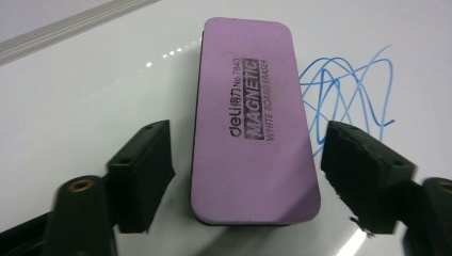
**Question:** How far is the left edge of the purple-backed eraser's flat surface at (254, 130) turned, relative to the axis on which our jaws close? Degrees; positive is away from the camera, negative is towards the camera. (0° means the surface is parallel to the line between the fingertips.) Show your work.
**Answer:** Normal (right, down, forward): x=0.10, y=-0.44, z=-0.89
Line between the fingertips: x=1.00, y=0.00, z=0.00
Result: -6

